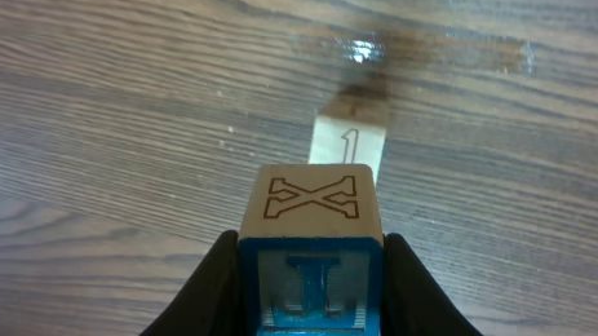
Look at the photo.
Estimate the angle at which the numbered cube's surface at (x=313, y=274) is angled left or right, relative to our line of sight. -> Left by 6 degrees
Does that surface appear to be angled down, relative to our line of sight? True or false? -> True
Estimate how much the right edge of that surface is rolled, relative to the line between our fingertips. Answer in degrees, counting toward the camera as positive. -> 3
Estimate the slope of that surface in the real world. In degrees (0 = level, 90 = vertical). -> 10 degrees
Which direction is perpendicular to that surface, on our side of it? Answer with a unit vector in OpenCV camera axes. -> [-0.12, 0.21, -0.97]
